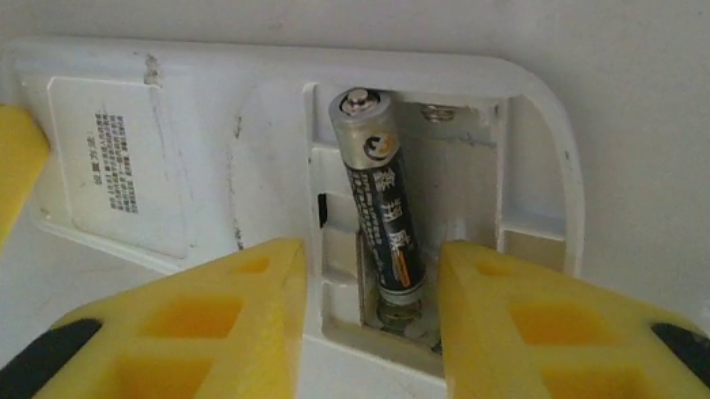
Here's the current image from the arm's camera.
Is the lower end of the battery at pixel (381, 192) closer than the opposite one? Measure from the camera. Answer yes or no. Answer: No.
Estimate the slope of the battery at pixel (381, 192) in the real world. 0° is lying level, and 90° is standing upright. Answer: 8°.
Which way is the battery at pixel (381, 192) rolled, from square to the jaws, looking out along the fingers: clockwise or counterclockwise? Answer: Counterclockwise.
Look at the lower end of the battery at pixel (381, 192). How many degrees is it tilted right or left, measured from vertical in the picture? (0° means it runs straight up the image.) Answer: 14° right.
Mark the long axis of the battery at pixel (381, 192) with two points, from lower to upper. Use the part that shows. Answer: (408, 305) and (355, 88)
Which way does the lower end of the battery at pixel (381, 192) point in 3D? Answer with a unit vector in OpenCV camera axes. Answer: [0.23, 0.85, 0.48]
